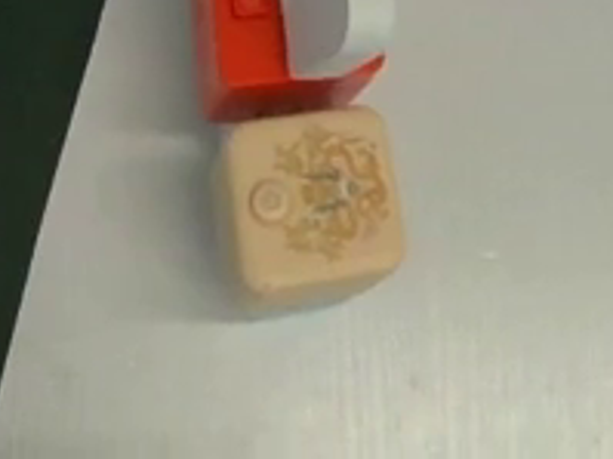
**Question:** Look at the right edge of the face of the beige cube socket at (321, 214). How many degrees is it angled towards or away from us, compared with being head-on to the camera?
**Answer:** 8° away

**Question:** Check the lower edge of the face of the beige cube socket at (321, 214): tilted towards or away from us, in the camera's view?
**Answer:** Towards

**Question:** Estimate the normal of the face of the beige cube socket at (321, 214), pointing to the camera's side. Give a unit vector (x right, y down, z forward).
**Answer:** x=0.13, y=-0.15, z=-0.98

